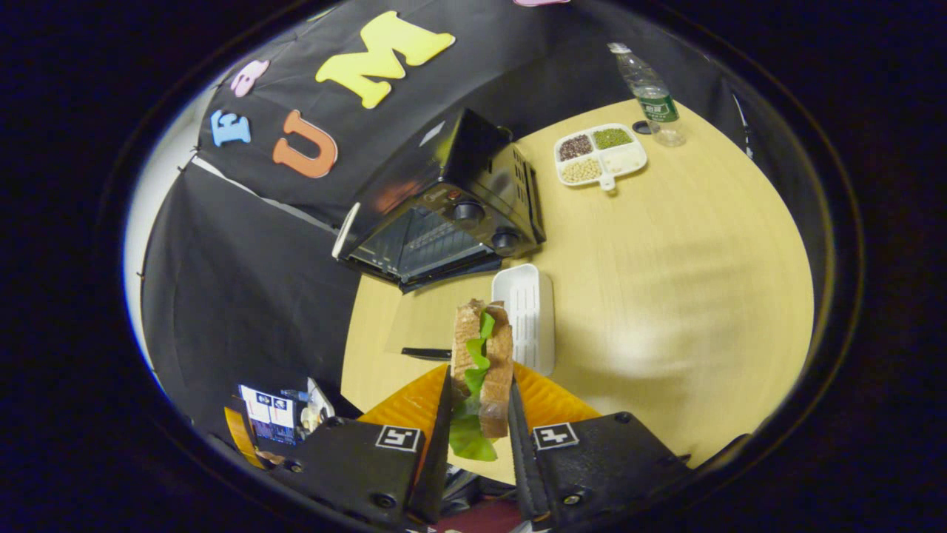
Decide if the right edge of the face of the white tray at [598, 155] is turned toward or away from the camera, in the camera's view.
toward the camera
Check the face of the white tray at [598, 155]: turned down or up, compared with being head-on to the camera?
up
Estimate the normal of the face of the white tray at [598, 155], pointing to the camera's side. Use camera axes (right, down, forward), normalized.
[-0.66, -0.39, -0.64]
